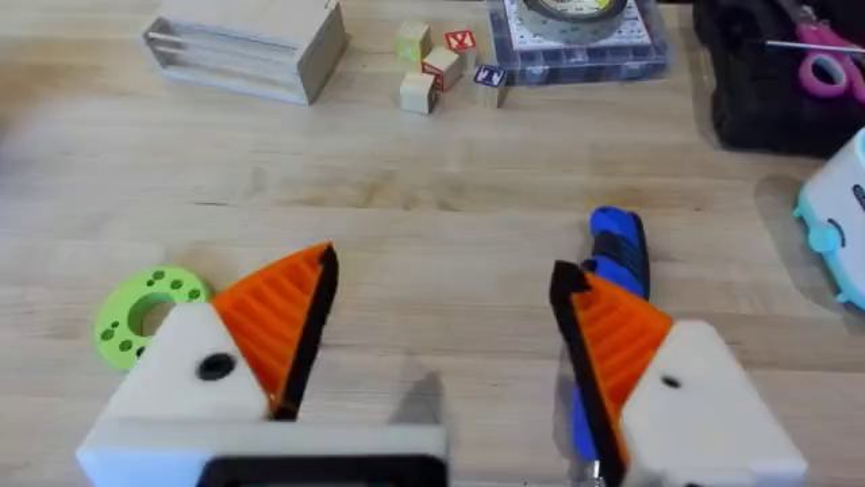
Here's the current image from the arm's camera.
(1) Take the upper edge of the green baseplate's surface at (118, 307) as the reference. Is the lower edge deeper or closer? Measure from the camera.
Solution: closer
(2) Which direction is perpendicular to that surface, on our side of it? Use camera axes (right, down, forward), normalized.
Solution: [-0.01, -0.48, -0.88]
